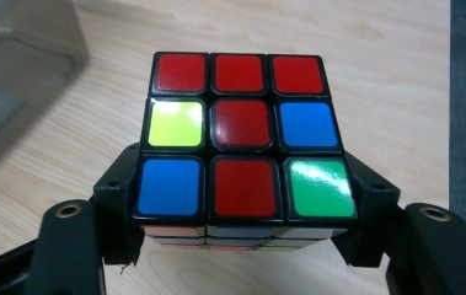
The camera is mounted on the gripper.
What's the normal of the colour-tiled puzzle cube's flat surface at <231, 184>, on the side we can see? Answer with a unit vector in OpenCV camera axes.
x=0.08, y=-0.45, z=-0.89

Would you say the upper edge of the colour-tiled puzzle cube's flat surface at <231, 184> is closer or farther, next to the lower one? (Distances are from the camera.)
farther

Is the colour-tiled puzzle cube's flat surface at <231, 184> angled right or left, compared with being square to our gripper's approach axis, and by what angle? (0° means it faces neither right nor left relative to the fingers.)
left by 2°

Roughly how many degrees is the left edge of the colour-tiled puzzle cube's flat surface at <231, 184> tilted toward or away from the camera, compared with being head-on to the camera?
toward the camera by 5°

